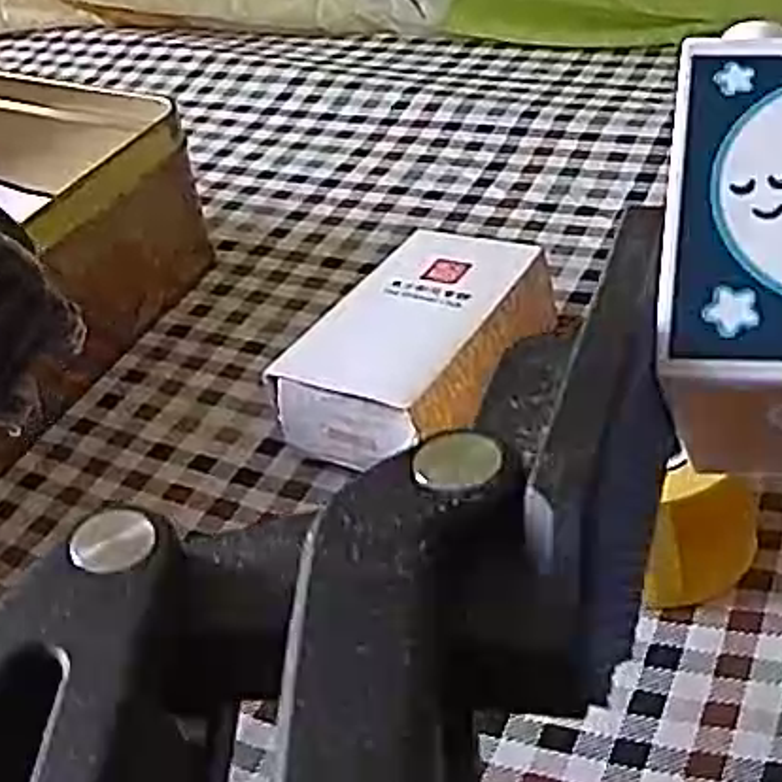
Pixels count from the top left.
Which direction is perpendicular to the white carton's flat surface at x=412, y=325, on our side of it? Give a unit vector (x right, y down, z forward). (-0.17, -0.79, -0.59)
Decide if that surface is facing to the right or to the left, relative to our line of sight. left
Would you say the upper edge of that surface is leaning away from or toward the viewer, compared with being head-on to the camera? away
